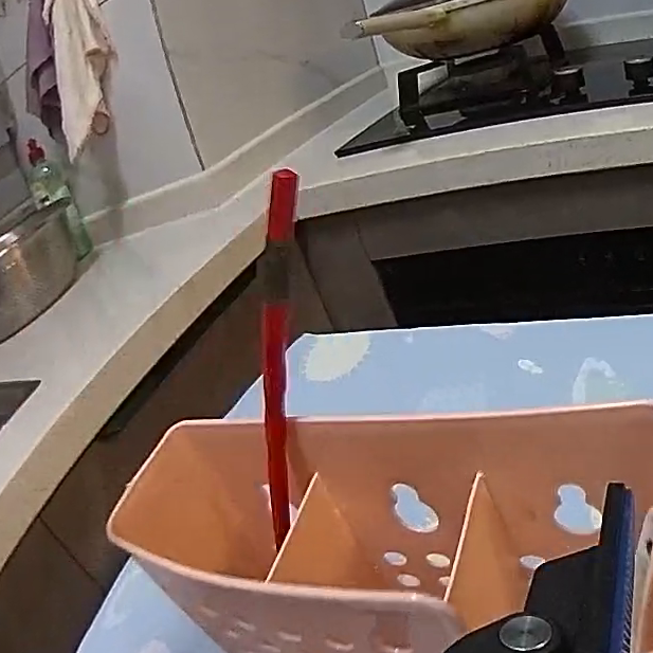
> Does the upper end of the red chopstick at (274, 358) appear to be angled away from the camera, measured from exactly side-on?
no
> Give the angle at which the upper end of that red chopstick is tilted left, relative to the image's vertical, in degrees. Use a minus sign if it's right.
0
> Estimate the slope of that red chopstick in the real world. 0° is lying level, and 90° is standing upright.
63°
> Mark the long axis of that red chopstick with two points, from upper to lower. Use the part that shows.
(285, 168) and (285, 548)
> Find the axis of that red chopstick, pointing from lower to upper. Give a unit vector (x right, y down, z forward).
(0.05, -0.93, -0.37)
